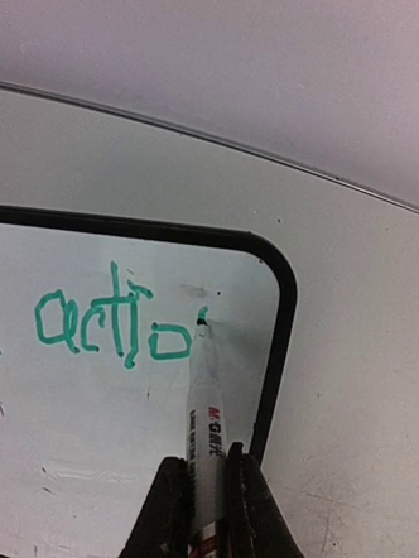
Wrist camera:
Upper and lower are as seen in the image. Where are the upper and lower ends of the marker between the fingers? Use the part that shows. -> (201,318) and (211,557)
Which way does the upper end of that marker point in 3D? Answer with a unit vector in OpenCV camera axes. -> x=-0.04, y=-0.39, z=0.92
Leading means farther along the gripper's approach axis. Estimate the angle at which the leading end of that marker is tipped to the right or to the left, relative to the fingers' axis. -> 1 degree left
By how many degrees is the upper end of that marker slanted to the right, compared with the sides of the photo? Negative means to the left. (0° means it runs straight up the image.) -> -2
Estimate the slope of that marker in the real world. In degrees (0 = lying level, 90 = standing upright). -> 27 degrees
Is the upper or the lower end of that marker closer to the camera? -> Lower
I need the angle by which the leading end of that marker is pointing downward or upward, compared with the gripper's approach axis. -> 6 degrees down
